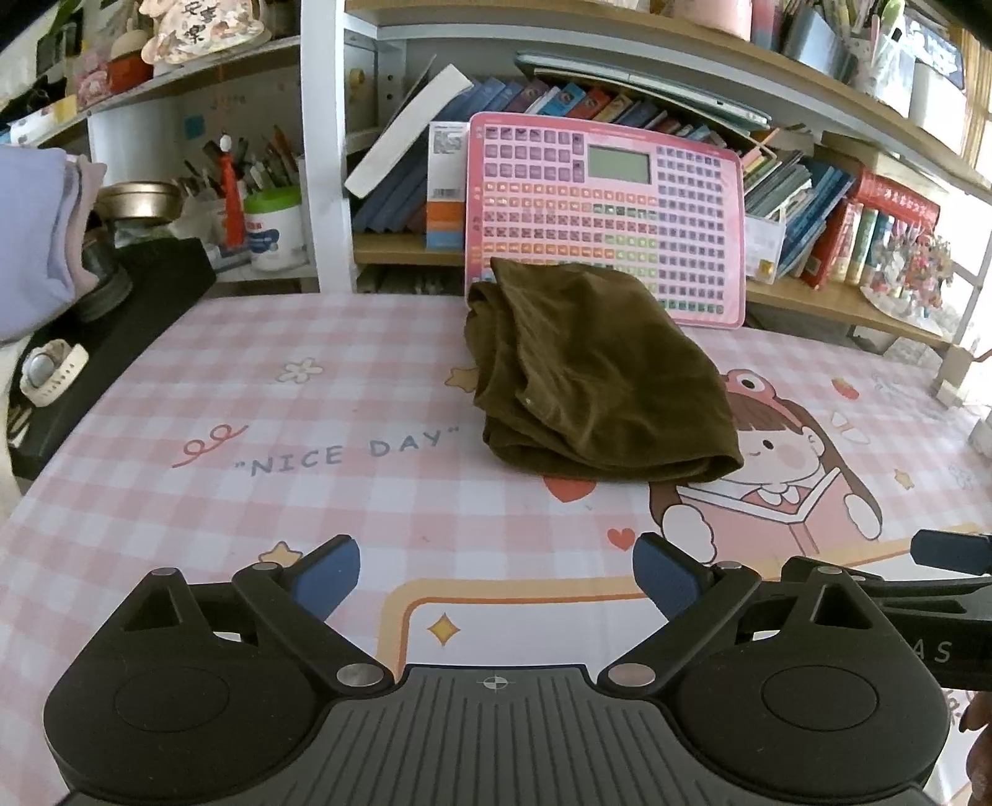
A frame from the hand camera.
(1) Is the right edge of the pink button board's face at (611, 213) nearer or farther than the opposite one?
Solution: Farther
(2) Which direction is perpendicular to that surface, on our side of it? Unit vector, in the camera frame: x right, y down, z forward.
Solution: [0.09, 0.18, -0.98]
